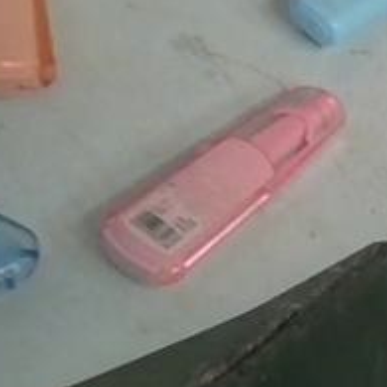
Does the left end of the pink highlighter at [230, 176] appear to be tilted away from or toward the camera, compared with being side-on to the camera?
toward the camera

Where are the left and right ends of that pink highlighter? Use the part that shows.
[120, 270] and [331, 92]

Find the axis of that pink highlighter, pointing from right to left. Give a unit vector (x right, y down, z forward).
[-0.66, 0.61, -0.44]

